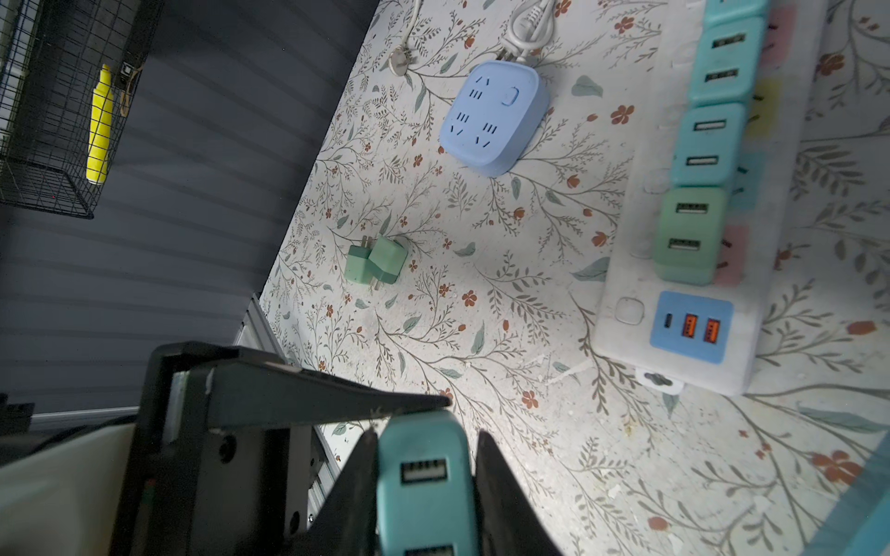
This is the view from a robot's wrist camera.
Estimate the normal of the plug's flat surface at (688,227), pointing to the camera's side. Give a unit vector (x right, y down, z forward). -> [-0.62, -0.17, -0.77]
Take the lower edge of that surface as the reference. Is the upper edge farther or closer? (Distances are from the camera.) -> farther
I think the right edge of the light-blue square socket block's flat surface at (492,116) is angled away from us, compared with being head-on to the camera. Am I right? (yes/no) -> no
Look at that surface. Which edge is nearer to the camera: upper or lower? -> lower
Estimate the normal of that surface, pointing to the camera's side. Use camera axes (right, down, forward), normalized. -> [-0.60, -0.18, -0.78]
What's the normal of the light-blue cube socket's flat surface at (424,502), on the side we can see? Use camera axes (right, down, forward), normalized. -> [0.13, -0.31, -0.94]
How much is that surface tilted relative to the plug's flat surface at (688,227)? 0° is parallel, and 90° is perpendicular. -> 46°
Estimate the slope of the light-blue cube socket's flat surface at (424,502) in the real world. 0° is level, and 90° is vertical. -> 45°
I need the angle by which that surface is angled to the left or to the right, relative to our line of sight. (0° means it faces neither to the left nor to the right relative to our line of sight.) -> 4° right
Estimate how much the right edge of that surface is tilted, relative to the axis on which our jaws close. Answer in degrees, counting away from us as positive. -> 4
